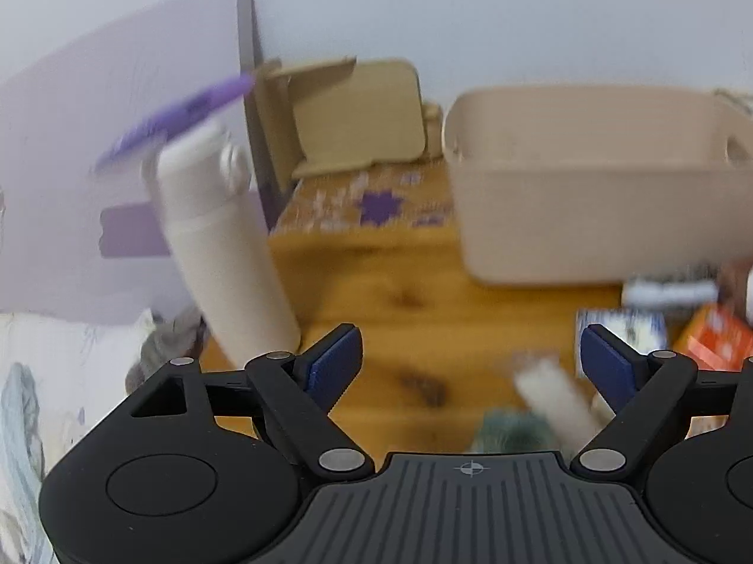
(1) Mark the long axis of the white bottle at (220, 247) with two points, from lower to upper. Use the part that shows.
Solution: (270, 362) and (182, 128)
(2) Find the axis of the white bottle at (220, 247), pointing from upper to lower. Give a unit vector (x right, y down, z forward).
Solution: x=0.16, y=0.77, z=0.62
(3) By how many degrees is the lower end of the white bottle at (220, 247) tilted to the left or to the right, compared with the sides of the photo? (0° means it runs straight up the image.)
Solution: 21 deg to the right
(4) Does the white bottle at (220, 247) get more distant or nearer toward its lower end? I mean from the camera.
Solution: more distant
